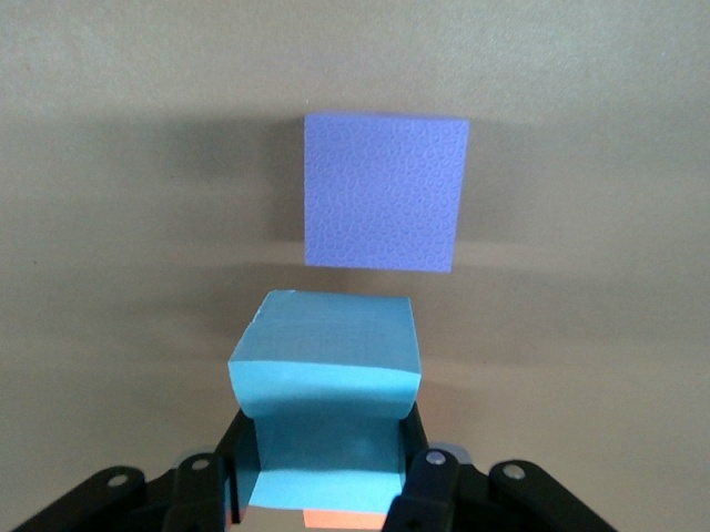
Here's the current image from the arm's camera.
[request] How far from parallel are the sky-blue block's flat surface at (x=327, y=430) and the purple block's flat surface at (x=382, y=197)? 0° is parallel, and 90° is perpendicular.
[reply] 1 deg
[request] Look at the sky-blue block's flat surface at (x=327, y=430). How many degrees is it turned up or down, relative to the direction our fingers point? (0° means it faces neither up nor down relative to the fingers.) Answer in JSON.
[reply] {"direction": "down", "degrees": 16}
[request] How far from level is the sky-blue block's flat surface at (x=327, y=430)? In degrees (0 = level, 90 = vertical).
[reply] 0 deg
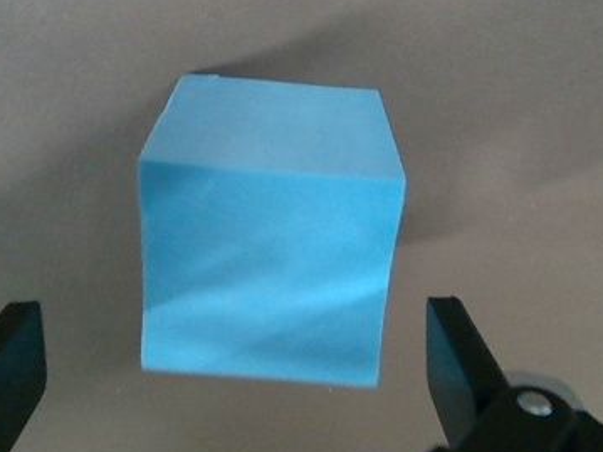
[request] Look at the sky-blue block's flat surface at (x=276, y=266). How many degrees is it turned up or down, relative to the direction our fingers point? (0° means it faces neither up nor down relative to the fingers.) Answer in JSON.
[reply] {"direction": "down", "degrees": 8}
